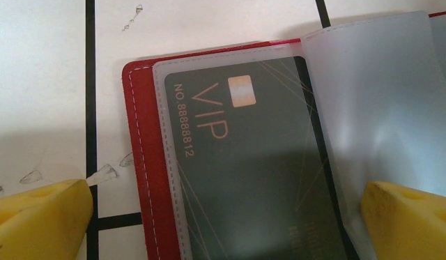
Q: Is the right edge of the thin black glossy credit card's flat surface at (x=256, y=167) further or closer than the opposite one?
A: further
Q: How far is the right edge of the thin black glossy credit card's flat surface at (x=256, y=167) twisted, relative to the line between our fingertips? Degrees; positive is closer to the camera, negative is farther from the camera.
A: -4
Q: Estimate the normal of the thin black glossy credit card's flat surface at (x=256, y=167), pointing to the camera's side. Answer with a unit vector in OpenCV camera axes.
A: (0.08, -0.12, -0.99)
